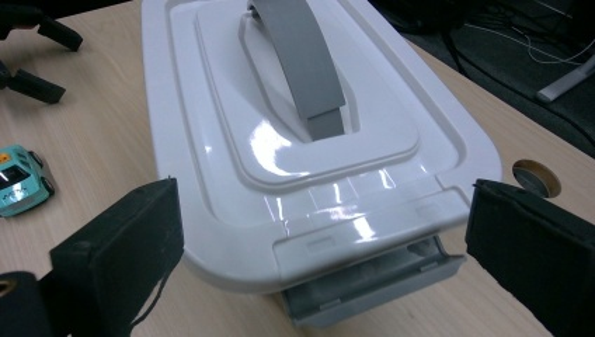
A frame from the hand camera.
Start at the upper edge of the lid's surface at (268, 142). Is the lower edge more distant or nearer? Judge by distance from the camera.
Nearer.
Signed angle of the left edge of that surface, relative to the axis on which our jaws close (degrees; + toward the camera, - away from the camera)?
3
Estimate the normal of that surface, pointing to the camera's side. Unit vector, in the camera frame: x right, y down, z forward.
(0.07, -0.57, -0.82)
